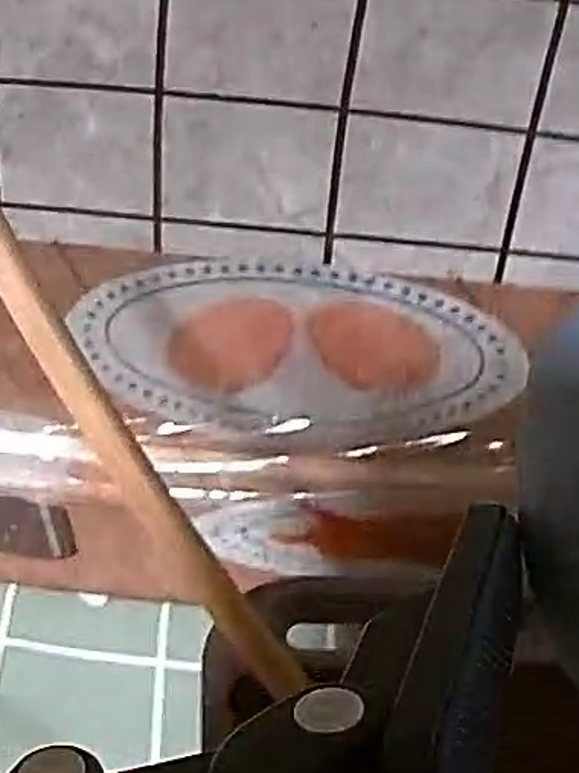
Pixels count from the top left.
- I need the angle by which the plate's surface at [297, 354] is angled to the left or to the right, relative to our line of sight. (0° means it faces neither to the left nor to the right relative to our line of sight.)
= to the left by 5 degrees
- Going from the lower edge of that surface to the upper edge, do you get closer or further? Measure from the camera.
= closer
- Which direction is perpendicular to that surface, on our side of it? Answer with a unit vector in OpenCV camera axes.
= x=-0.08, y=0.63, z=-0.77
